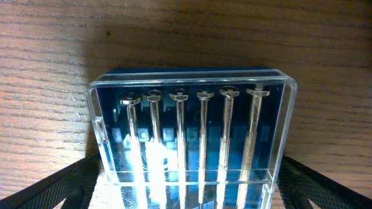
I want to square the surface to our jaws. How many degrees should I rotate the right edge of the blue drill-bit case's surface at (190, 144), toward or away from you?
0 deg.
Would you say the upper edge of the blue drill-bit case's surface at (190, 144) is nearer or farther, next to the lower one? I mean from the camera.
Nearer.
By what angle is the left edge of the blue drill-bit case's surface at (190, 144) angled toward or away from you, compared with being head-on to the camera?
Toward me by 2 deg.
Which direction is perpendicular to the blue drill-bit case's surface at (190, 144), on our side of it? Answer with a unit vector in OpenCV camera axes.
(0.00, 0.38, -0.93)
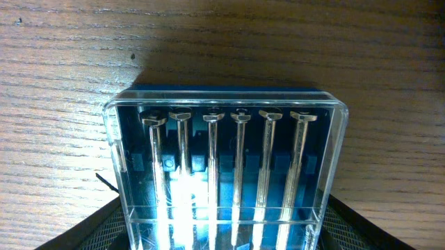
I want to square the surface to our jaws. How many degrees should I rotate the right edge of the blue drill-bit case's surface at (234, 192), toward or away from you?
0 deg.
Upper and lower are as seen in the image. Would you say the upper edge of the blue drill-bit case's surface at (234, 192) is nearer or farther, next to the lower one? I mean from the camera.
Nearer.
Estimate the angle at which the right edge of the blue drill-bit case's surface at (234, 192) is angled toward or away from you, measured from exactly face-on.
Away from me by 3 deg.
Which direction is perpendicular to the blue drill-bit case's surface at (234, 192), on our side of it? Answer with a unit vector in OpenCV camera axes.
(0.00, 0.24, -0.97)
